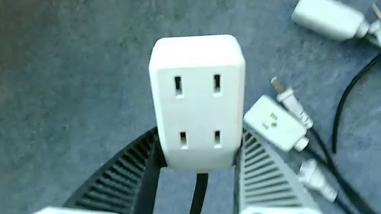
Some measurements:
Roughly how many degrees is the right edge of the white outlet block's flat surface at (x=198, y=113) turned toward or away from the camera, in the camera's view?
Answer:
0°
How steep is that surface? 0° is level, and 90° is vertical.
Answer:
26°
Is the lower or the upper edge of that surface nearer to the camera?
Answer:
Upper
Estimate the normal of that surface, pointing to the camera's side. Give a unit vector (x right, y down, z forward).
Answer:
[-0.02, 0.53, -0.85]
